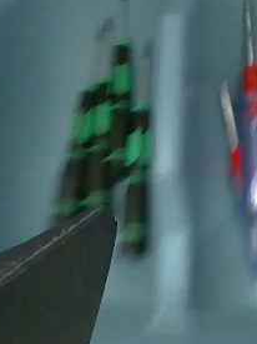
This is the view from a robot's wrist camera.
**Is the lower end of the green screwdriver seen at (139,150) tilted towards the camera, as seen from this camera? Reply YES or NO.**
YES

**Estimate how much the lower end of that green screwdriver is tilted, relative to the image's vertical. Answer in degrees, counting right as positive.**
-4

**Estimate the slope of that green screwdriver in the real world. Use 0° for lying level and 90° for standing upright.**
7°

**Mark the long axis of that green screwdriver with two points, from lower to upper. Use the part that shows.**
(133,255) and (146,43)

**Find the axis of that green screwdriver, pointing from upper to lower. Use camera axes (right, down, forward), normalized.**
(-0.06, 0.95, -0.30)

